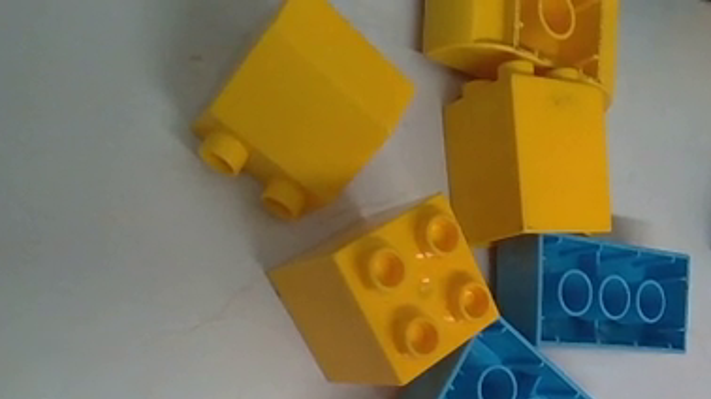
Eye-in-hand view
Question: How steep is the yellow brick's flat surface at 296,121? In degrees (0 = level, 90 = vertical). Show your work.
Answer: Normal (right, down, forward): (-0.01, 0.42, -0.91)
Up: (0.45, -0.18, -0.87)
Result: 45 deg.

